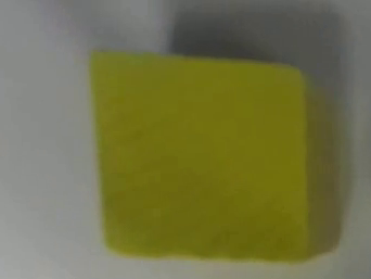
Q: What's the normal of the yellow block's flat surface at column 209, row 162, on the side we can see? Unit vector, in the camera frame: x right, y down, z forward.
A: x=-0.29, y=-0.05, z=-0.95
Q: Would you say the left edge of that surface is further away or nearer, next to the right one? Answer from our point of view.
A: Further away.
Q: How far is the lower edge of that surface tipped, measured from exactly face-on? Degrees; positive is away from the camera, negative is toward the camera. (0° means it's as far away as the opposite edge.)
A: -2
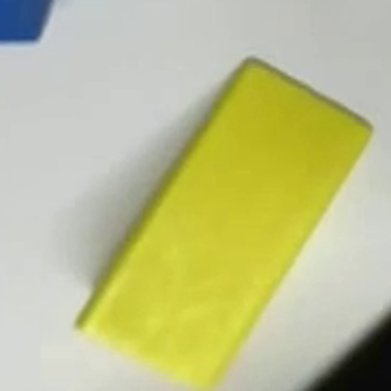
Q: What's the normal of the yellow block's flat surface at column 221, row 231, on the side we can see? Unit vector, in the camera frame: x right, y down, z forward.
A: x=-0.10, y=0.17, z=-0.98
